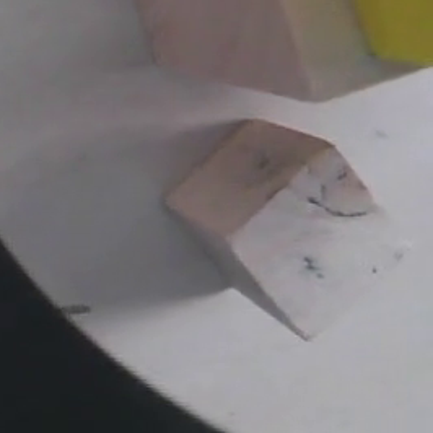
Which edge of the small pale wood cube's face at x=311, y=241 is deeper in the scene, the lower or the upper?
Lower.
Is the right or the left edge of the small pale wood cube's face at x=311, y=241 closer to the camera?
Left.
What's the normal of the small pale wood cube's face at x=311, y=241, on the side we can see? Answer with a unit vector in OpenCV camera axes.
x=0.45, y=0.25, z=-0.86
